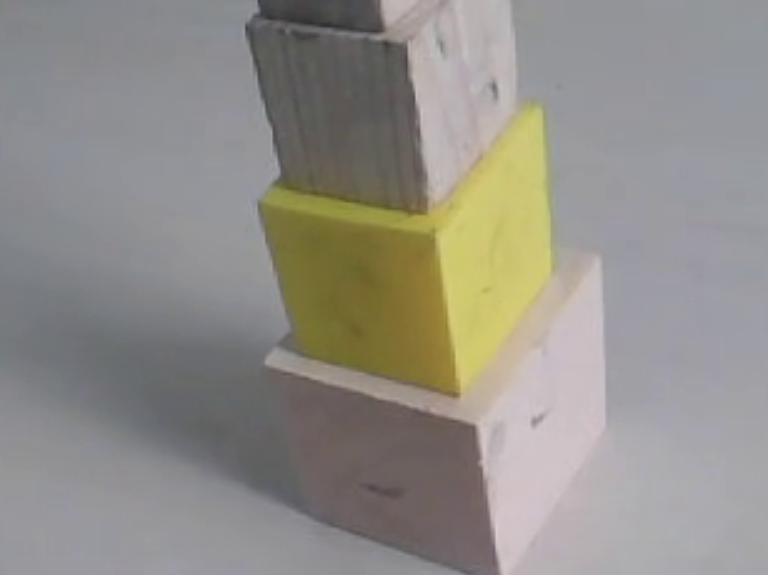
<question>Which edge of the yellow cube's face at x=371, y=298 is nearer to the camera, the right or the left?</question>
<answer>Right.</answer>
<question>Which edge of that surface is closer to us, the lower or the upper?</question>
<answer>Upper.</answer>
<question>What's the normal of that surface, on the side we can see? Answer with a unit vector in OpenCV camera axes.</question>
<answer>[-0.49, 0.59, -0.64]</answer>
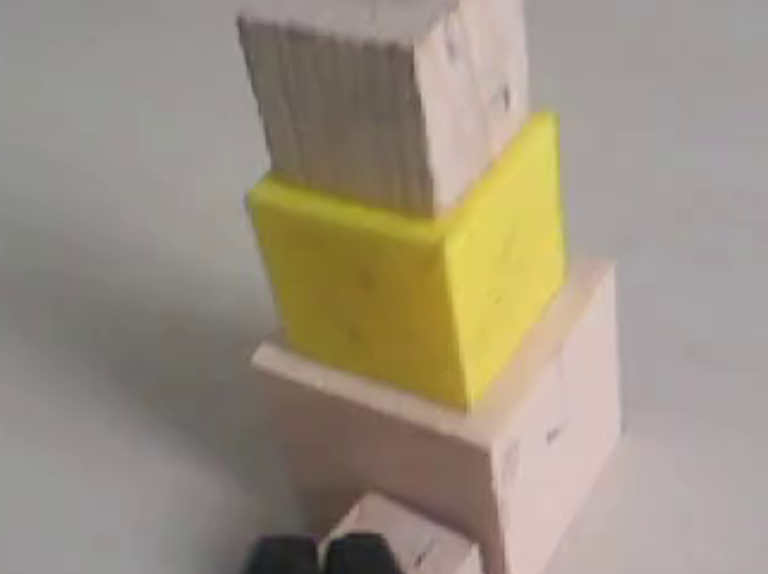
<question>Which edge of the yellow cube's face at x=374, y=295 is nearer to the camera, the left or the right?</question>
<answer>Right.</answer>
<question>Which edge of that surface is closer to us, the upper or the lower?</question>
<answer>Upper.</answer>
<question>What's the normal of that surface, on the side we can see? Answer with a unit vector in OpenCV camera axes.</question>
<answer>[-0.53, 0.60, -0.60]</answer>
